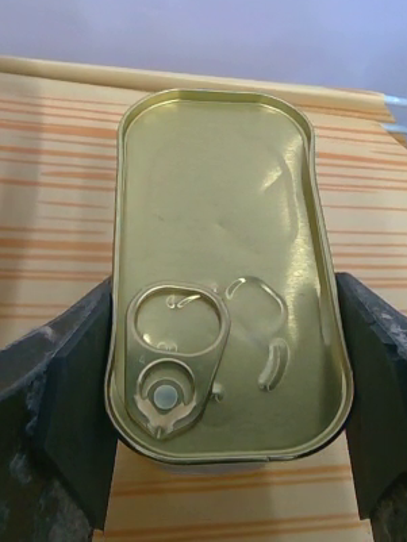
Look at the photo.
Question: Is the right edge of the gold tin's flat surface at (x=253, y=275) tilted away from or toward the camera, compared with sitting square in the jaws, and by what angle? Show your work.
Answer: Normal (right, down, forward): x=0.08, y=-0.50, z=-0.86
Line between the fingertips: x=1.00, y=0.00, z=-0.07
Result: Away by 8°

